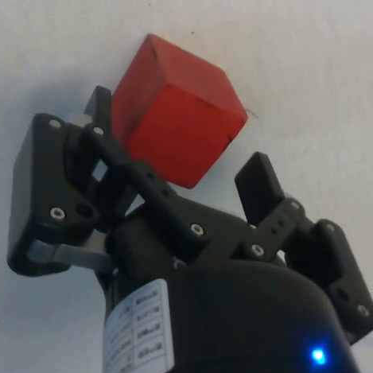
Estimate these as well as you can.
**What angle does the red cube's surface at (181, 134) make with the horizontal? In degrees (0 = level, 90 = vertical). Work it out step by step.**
Normal (right, down, forward): [0.20, 0.69, -0.70]
Up: [0.21, 0.66, -0.72]
Result: 2°

